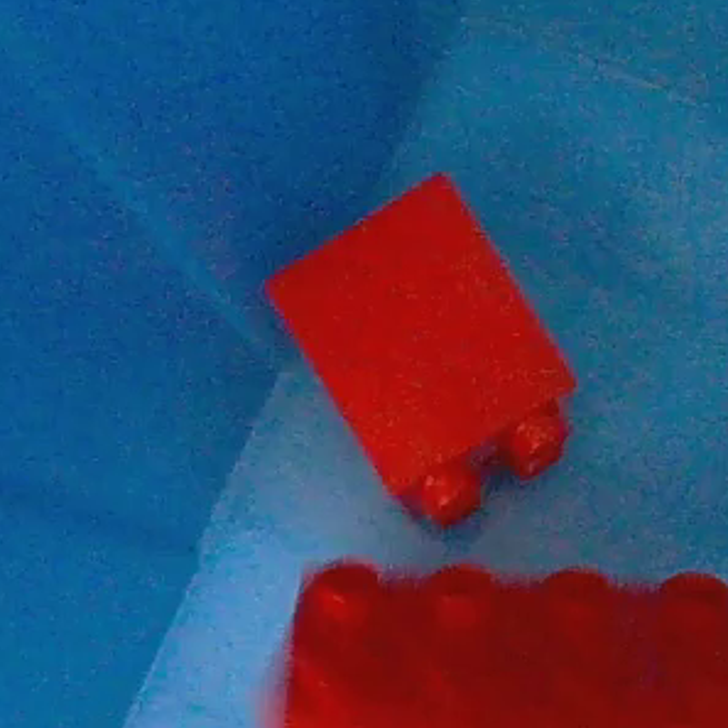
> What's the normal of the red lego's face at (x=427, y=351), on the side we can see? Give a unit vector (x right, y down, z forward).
(-0.08, -0.28, -0.96)
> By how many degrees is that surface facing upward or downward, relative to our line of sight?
Upward by 17°
